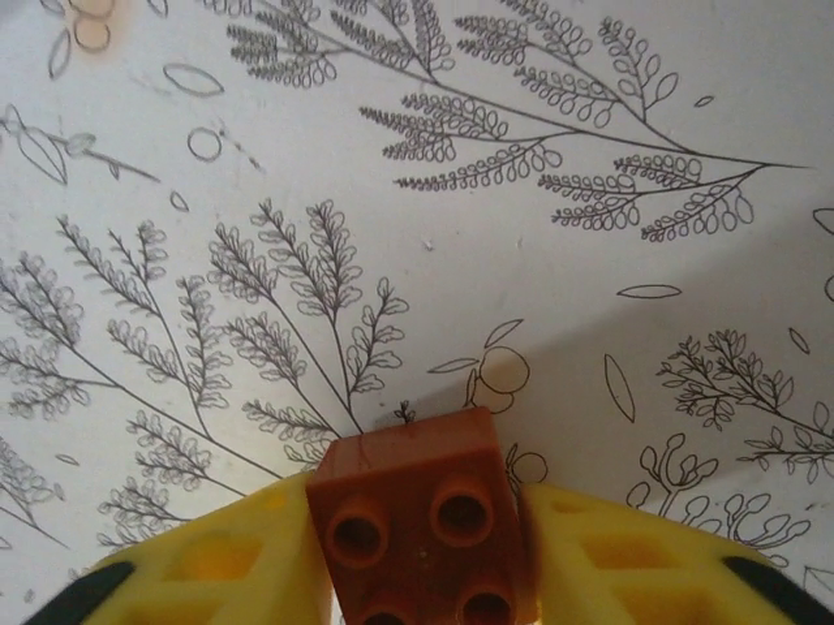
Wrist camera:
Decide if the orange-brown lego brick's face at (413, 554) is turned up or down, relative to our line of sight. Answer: down
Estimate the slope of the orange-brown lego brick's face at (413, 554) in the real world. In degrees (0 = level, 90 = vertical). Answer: 3 degrees
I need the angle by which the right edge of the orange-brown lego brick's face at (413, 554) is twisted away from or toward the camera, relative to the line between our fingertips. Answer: toward by 3 degrees
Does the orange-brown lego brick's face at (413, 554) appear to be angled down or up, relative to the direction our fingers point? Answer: up
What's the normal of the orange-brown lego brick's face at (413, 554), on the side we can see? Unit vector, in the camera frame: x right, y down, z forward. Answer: [-0.06, 0.12, -0.99]
